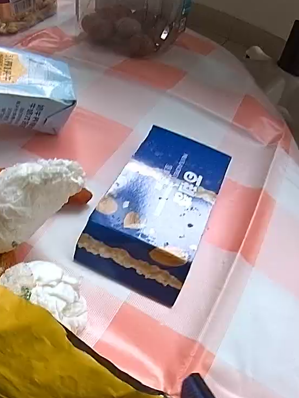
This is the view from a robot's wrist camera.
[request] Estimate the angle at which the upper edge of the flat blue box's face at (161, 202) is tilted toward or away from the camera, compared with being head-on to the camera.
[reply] away by 39 degrees
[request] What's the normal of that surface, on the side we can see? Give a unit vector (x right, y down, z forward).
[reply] (0.17, -0.62, -0.76)
